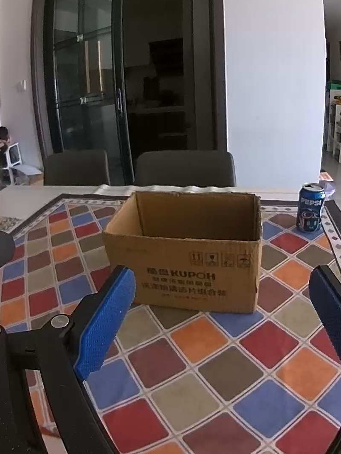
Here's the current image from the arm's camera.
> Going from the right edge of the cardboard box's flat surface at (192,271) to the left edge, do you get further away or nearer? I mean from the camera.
Further away
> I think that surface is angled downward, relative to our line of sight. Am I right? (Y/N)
Y
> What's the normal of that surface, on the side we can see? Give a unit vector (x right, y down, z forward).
[-0.27, 0.55, -0.79]
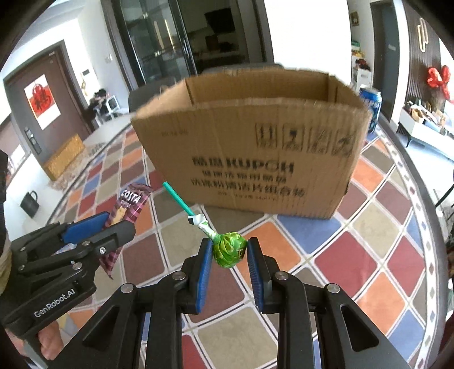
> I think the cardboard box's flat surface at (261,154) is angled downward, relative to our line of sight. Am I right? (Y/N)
Y
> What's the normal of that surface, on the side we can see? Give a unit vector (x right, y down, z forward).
[-0.28, 0.75, -0.60]
